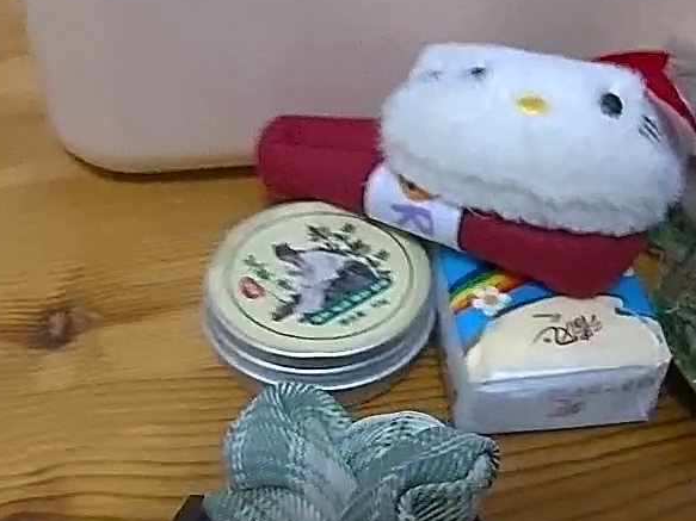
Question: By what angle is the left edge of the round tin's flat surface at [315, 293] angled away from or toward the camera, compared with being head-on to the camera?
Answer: 2 deg away from the camera

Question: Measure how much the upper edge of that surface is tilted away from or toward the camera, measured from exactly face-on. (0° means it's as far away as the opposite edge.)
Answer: 45 deg away from the camera

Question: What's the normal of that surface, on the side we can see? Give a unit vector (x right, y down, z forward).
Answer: (0.01, -0.73, -0.68)

